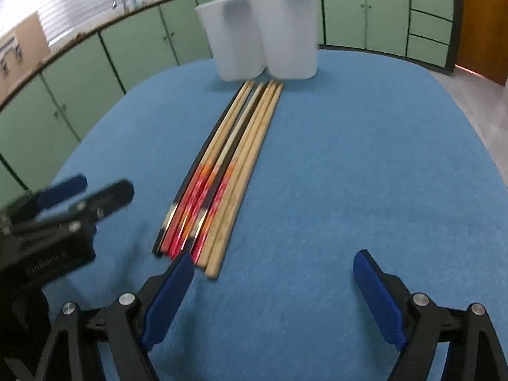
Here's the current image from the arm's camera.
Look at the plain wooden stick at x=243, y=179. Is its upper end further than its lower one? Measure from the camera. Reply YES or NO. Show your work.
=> Ends: upper x=281, y=83; lower x=209, y=277
Axis, lower to upper (right, down, forward): x=0.26, y=-0.79, z=0.56
Result: YES
